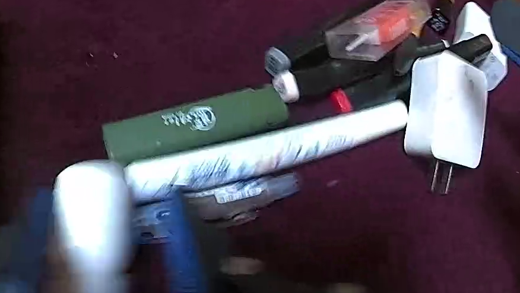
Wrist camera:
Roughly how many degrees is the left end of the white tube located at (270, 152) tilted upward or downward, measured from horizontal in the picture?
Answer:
Downward by 14 degrees
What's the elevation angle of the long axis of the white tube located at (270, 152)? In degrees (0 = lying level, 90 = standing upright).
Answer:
1 degree
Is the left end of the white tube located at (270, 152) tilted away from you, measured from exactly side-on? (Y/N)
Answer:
N
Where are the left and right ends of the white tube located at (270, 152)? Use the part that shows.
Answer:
(127, 184) and (408, 111)
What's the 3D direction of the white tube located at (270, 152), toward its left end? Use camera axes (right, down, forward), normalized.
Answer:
x=-0.88, y=0.20, z=-0.43
